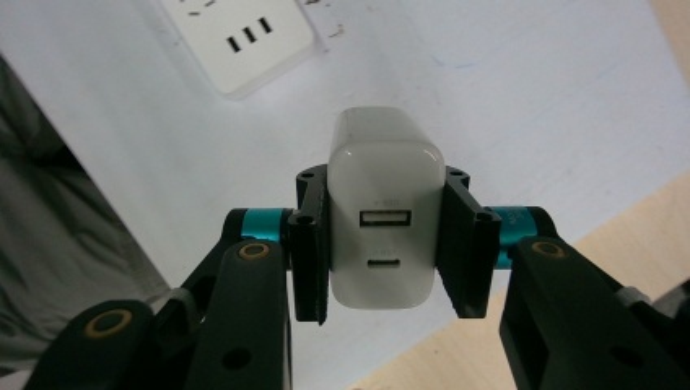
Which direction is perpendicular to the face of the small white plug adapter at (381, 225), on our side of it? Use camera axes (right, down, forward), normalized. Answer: x=0.02, y=0.34, z=-0.94
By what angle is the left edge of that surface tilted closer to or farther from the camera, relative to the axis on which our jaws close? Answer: 1° closer.
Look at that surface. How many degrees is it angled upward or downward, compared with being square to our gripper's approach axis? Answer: 2° down.
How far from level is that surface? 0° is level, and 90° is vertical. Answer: 15°.
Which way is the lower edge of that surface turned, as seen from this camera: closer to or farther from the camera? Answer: Farther.
